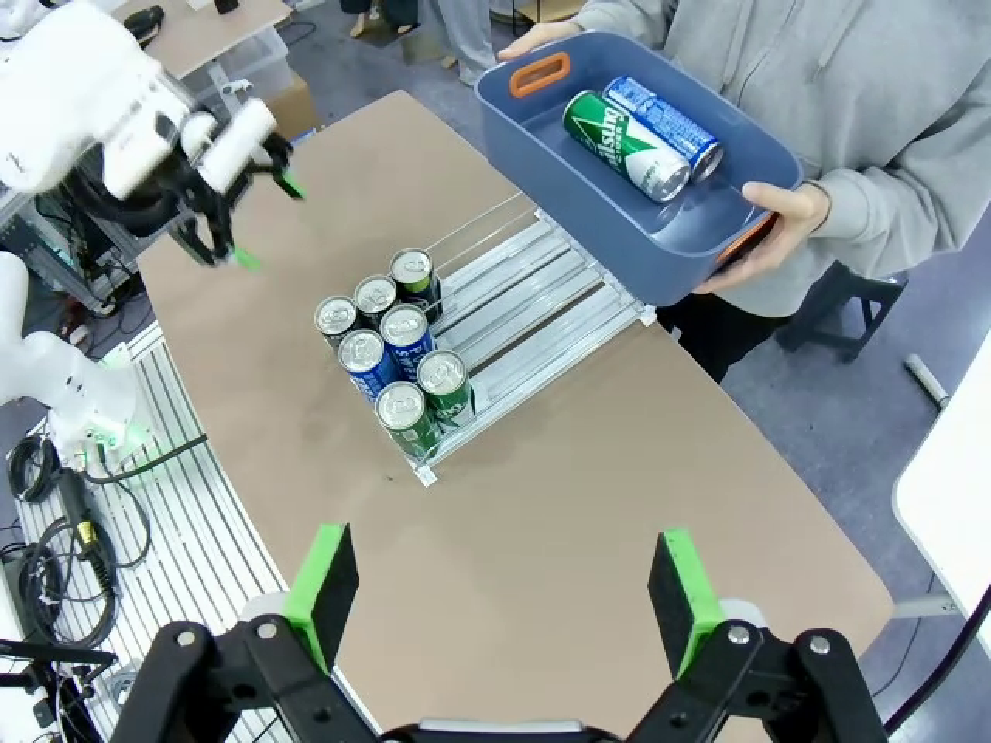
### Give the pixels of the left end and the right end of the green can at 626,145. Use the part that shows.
568,103 and 682,189

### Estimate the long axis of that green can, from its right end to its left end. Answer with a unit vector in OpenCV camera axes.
(-0.64, -0.70, 0.32)

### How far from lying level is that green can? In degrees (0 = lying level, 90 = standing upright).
1 degree

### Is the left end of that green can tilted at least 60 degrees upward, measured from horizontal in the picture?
no

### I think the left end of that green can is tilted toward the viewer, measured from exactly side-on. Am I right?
no

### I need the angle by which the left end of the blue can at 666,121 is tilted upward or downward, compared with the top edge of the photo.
37 degrees upward

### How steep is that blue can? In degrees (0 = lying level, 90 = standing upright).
3 degrees

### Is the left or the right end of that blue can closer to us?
the right end

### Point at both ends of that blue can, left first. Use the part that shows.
610,81 and 720,164

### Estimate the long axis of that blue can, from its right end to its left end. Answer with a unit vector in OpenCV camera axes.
(-0.64, -0.71, 0.29)

